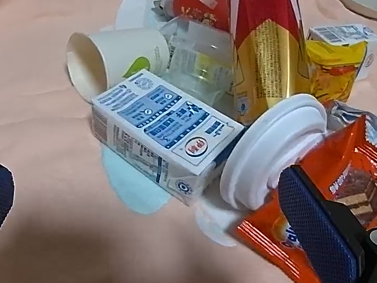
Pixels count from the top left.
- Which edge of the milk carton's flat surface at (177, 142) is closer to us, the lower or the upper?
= lower
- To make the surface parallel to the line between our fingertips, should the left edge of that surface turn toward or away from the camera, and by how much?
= turn it away from the camera by 3 deg
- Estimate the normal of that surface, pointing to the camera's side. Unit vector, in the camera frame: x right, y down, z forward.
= (0.14, -0.69, -0.71)
